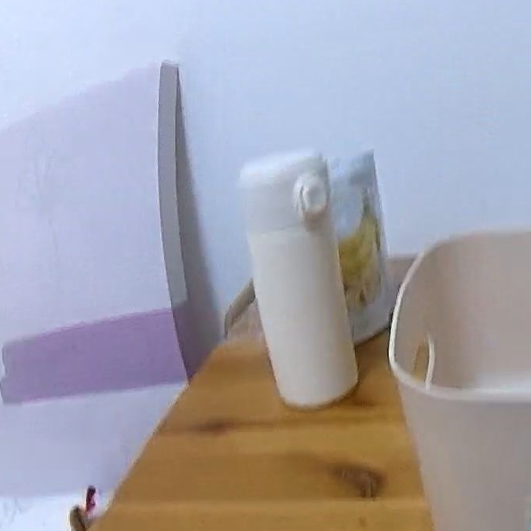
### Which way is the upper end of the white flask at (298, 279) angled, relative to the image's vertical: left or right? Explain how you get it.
Ends: upper (281, 153); lower (323, 405)
Result: Left

